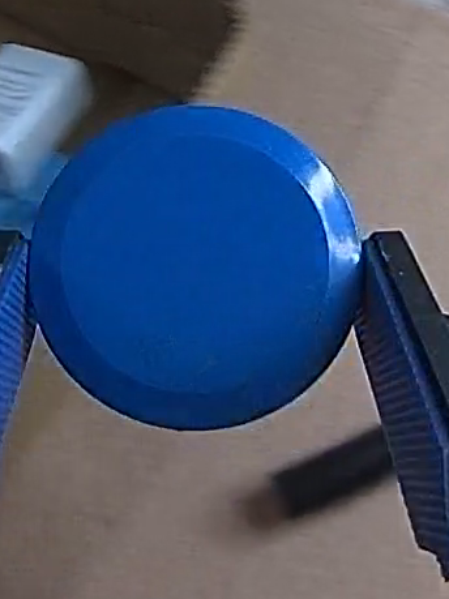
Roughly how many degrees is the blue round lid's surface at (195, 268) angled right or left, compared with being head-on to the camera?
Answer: left by 2 degrees
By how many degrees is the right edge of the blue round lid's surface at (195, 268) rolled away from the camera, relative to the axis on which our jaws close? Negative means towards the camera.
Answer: -3
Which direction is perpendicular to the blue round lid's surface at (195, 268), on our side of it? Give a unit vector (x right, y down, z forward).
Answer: [-0.01, 0.02, -1.00]
